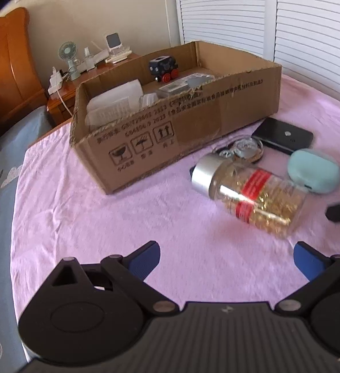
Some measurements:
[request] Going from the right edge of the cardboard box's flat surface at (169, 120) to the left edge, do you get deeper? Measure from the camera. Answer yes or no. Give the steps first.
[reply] Normal (right, down, forward): x=0.40, y=0.63, z=-0.67
Result: no
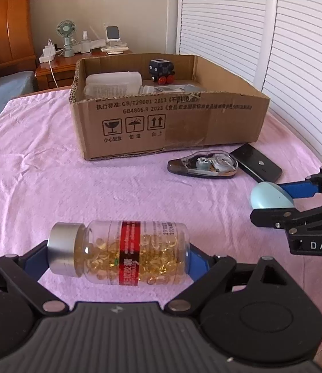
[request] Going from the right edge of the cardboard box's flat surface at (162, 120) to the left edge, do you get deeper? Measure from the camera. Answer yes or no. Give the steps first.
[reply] Normal (right, down, forward): x=0.28, y=0.72, z=-0.64
Result: no
